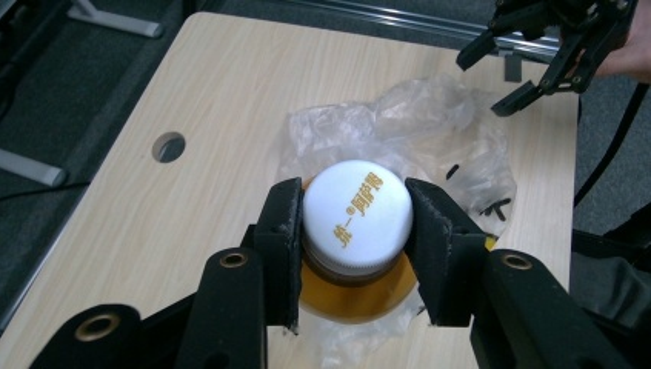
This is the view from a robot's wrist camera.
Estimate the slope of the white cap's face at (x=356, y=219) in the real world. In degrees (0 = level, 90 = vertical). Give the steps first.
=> Normal (right, down, forward): [0.02, -0.35, -0.94]
Up: [-0.10, -0.36, -0.93]
Result: 7 deg
